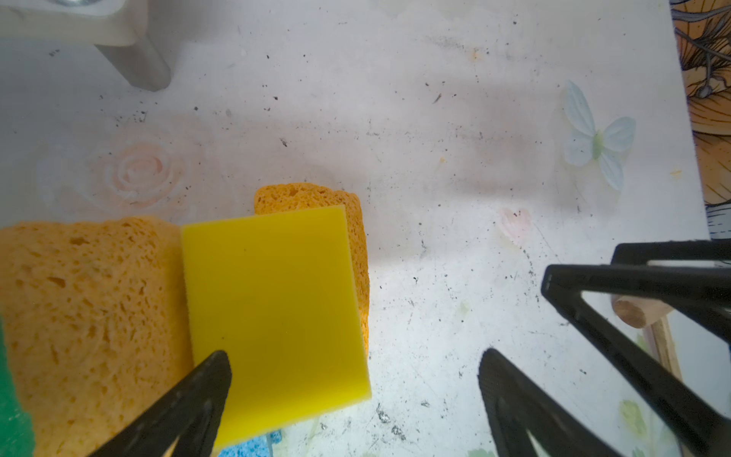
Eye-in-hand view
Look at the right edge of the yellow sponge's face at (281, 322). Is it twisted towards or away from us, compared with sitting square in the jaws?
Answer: away
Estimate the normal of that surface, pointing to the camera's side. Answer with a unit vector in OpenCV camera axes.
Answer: [0.29, -0.07, -0.96]
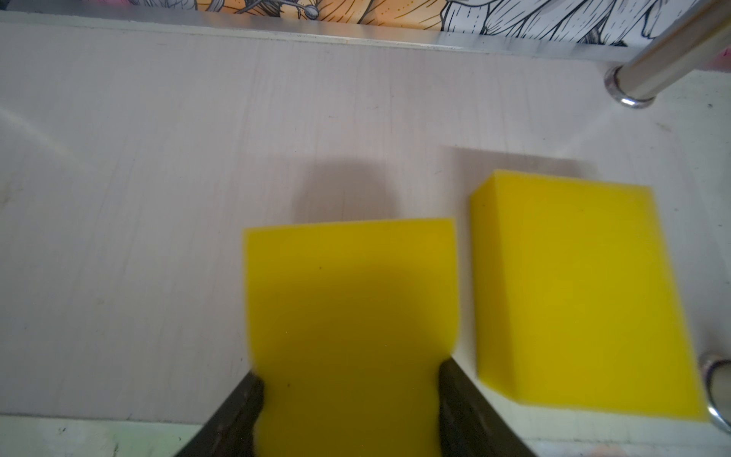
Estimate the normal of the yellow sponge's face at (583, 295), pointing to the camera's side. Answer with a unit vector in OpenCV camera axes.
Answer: [0.06, -0.26, -0.96]
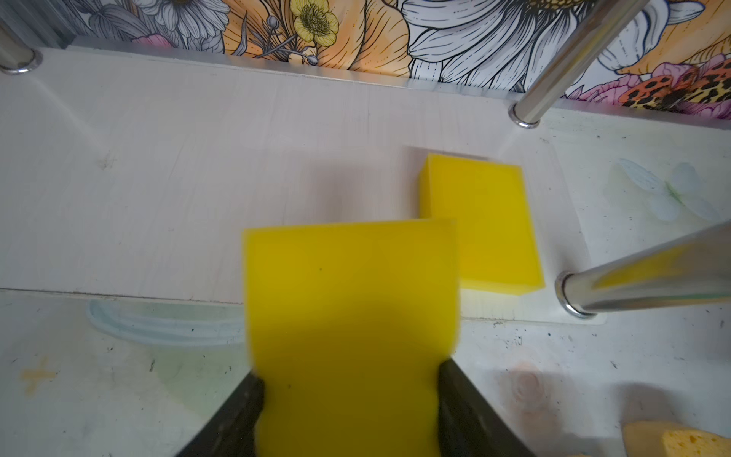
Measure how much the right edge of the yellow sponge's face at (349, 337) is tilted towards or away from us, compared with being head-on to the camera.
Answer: away by 3°
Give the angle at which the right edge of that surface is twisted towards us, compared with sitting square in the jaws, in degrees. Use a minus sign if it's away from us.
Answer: -4
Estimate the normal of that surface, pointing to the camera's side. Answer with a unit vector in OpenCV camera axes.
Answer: [0.11, -0.06, -0.99]
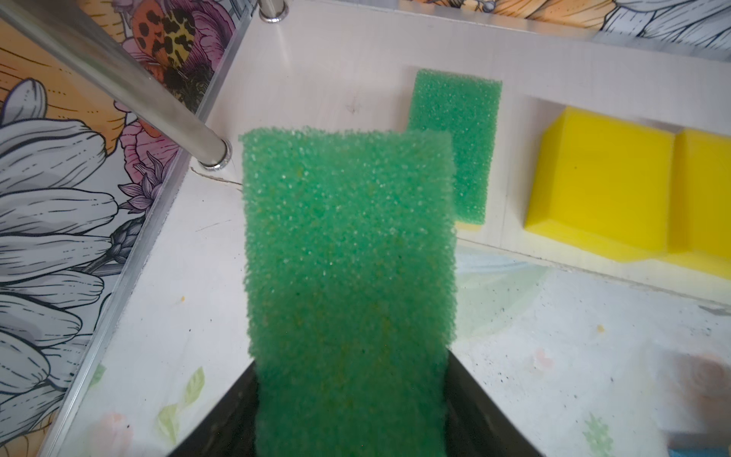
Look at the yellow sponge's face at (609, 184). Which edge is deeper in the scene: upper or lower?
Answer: upper
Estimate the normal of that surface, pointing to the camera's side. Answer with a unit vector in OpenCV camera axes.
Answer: [-0.04, -0.23, -0.97]
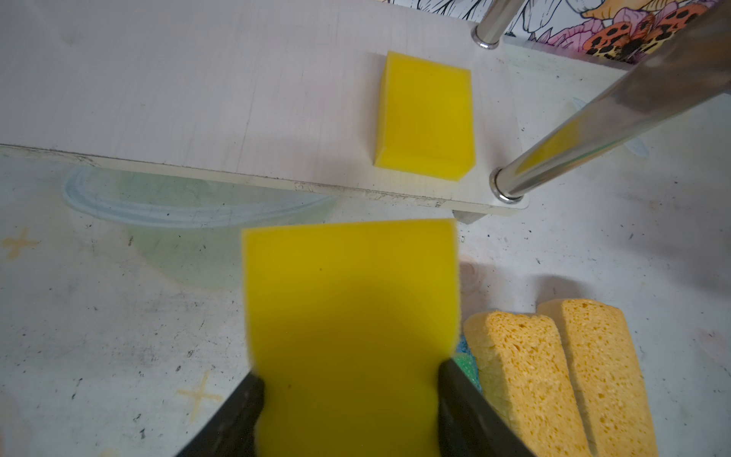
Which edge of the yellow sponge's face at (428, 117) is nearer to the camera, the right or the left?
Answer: left
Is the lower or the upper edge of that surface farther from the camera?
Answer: upper
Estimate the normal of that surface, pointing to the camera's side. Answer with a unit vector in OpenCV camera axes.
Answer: [0.18, -0.27, -0.94]
